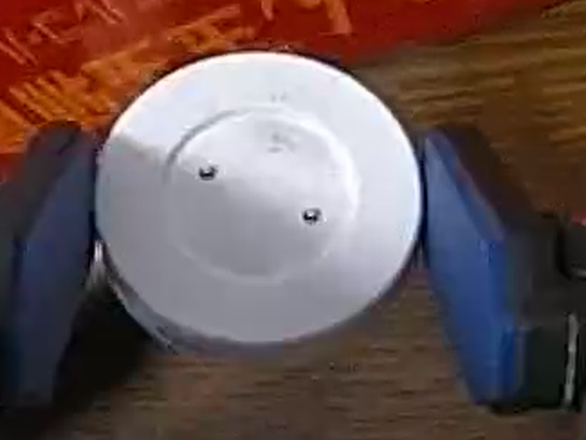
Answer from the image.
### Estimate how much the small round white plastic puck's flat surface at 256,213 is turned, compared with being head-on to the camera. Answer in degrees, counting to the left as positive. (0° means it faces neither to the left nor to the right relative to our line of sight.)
4

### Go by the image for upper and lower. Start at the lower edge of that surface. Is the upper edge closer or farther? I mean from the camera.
farther

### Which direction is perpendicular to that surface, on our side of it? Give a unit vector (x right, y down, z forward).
x=-0.05, y=-0.28, z=-0.96

